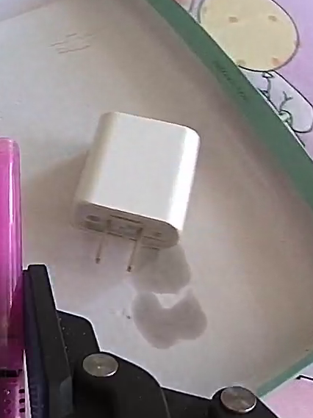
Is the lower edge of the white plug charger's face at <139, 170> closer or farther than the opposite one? closer
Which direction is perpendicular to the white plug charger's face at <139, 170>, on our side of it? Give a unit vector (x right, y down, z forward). [0.12, -0.39, -0.91]
